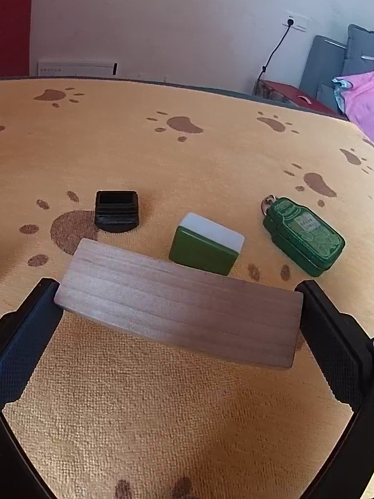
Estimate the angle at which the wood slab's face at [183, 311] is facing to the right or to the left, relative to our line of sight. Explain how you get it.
Normal (right, down, forward): (0.04, -0.43, -0.90)
Result: to the right by 2 deg
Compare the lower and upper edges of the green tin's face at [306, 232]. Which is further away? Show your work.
Normal (right, down, forward): (0.22, -0.61, -0.76)
Result: the upper edge
